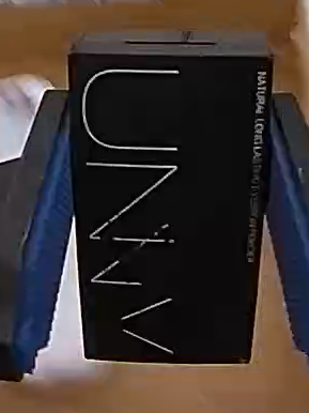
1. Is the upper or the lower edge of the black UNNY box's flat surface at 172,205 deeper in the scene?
the lower edge
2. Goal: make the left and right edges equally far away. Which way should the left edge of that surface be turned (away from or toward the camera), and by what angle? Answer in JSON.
{"turn": "toward", "degrees": 2}
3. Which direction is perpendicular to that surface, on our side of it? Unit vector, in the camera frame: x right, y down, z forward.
x=-0.06, y=0.46, z=-0.89
